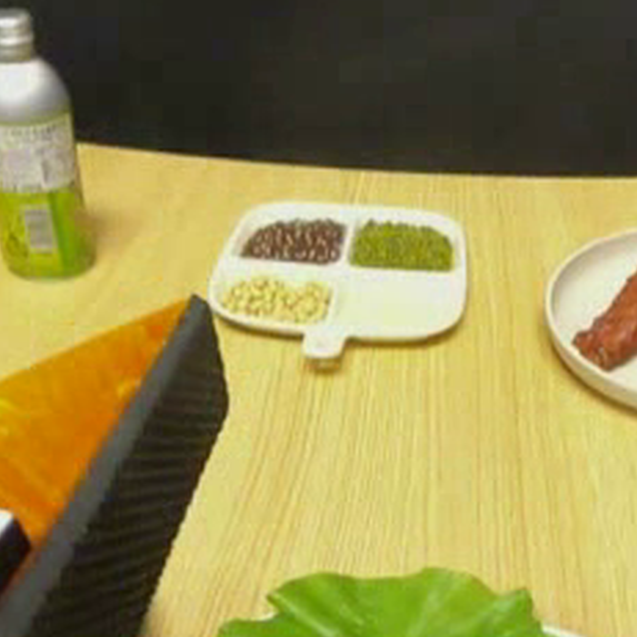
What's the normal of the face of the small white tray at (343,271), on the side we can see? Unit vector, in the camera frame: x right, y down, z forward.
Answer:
[-0.05, -0.76, -0.65]
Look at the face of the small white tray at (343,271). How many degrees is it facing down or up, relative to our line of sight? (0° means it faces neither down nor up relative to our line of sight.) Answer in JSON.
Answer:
{"direction": "up", "degrees": 53}
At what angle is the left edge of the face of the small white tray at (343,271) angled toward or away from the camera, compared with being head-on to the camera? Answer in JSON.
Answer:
{"direction": "away", "degrees": 3}
